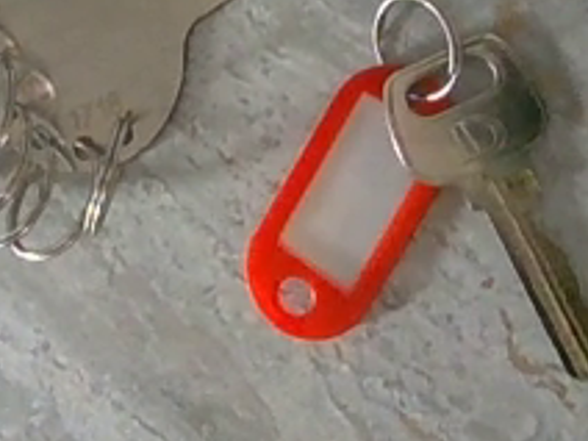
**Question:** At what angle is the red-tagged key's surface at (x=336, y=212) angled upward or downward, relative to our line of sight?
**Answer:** 8 degrees down

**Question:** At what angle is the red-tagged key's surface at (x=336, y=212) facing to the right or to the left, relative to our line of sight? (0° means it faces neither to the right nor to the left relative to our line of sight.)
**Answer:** 14 degrees left

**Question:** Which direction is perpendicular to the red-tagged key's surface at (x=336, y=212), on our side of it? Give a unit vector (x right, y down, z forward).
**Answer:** (-0.28, 0.14, -0.95)

